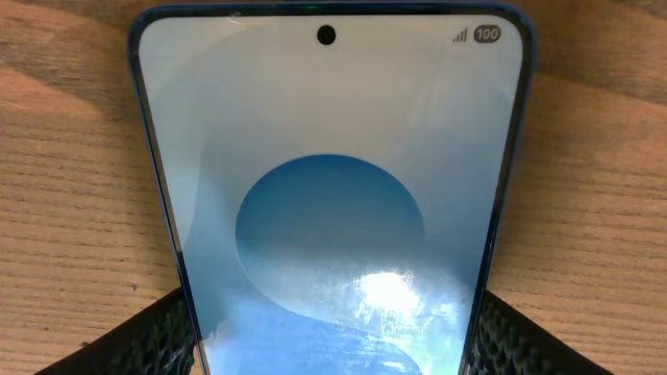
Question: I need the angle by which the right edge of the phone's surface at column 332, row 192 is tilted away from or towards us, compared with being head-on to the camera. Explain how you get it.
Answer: Normal (right, down, forward): x=-0.02, y=0.37, z=-0.93
Result: 1 degree towards us

